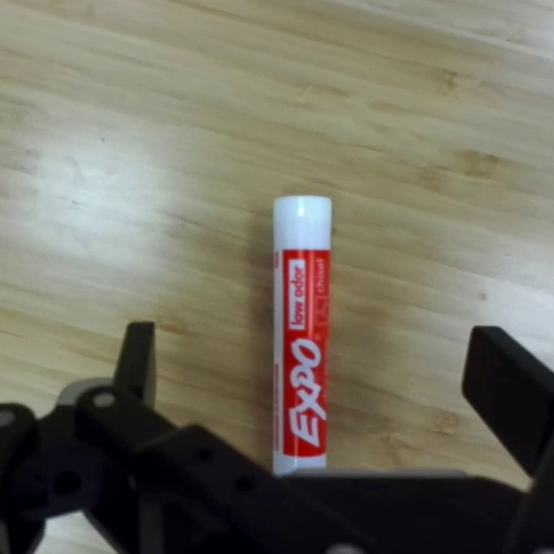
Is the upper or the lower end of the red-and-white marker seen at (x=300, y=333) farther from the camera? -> the lower end
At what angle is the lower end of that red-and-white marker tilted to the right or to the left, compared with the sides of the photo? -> to the left by 1°
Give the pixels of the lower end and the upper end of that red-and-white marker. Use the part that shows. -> (x=297, y=476) and (x=303, y=196)
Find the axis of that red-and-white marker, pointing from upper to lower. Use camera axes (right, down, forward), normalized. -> [-0.02, 1.00, 0.10]
